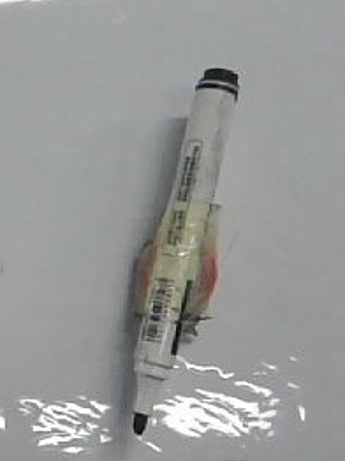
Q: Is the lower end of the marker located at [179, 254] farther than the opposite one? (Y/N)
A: N
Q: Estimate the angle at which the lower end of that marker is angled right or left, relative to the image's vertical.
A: Left by 13 degrees
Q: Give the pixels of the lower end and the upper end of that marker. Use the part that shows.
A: [138, 434] and [223, 69]
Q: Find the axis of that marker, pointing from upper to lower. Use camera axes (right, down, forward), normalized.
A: (-0.21, 0.96, -0.16)
